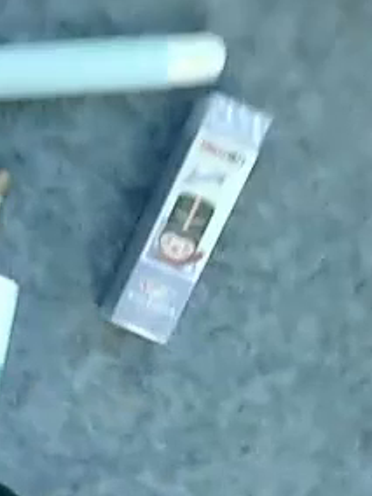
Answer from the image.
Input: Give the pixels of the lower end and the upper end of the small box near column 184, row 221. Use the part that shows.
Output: column 133, row 331 and column 240, row 101
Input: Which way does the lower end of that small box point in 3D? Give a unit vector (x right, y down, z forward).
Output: (-0.39, 0.91, -0.09)
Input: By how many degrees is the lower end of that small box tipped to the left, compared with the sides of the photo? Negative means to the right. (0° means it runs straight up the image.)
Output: 25
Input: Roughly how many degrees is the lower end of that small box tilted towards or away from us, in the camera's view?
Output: 7 degrees towards.
